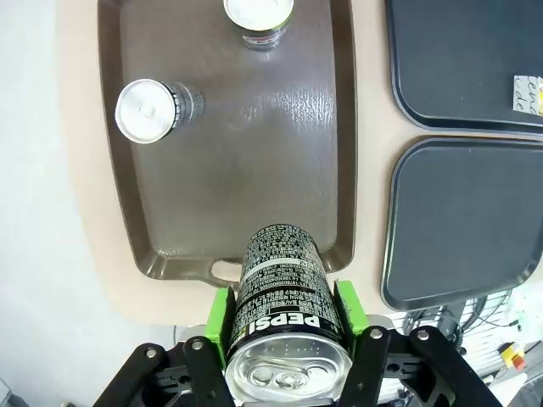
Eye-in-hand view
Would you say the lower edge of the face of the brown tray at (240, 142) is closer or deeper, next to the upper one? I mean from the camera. deeper
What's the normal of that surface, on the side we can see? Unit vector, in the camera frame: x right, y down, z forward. x=0.00, y=0.35, z=-0.94
